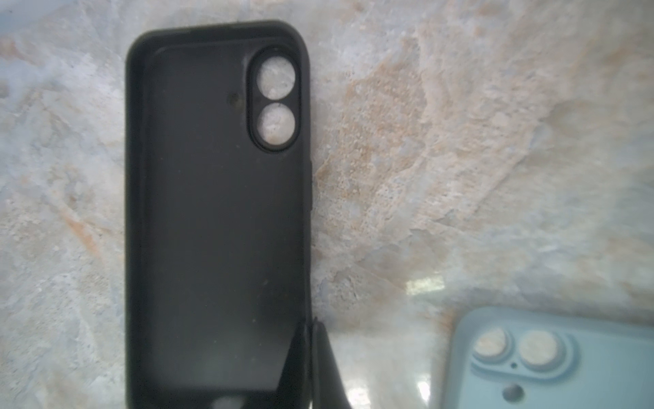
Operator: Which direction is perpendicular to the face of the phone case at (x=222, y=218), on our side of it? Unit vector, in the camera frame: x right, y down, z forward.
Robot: (-0.06, 0.04, -1.00)
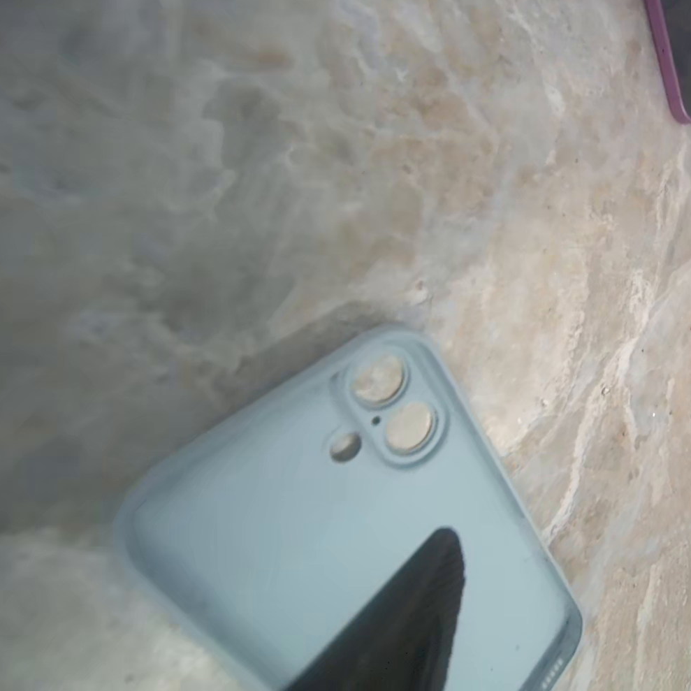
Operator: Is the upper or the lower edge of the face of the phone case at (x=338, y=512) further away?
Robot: Lower.
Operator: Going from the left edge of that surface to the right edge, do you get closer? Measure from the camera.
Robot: No.
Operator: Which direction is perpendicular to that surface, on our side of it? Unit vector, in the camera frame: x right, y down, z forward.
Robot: (0.28, 0.15, -0.95)
